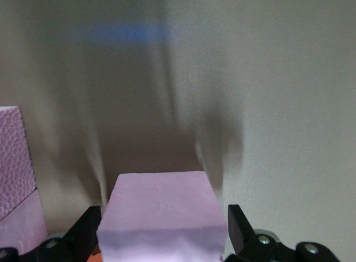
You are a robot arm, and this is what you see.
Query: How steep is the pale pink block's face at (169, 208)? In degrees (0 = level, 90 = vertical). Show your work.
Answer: Normal (right, down, forward): (0.00, -0.95, -0.31)
Up: (0.07, 0.25, -0.96)
Result: 87°
